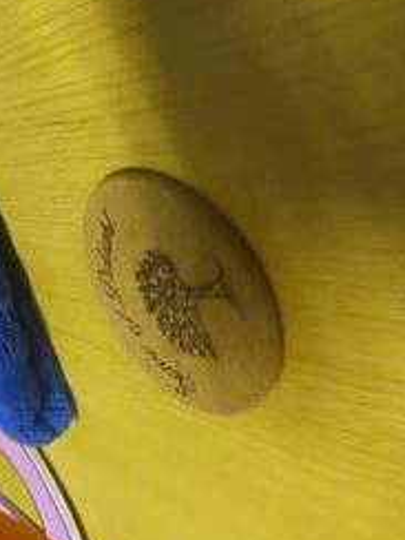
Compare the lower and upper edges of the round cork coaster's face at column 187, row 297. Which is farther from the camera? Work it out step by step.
Normal (right, down, forward): (-0.68, 0.49, -0.55)
Result: lower

